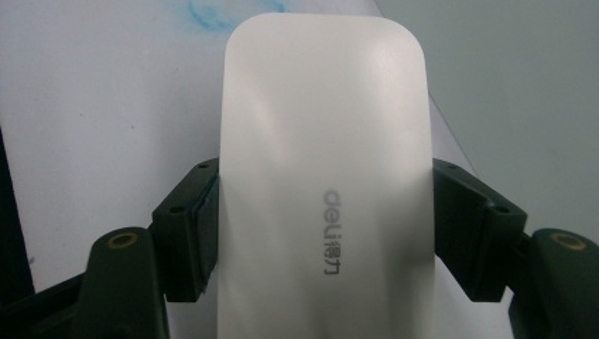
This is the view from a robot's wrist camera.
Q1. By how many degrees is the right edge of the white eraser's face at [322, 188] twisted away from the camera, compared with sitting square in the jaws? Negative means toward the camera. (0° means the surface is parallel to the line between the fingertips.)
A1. 2

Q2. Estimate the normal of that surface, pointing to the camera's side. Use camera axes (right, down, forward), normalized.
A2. [0.05, -0.03, -1.00]

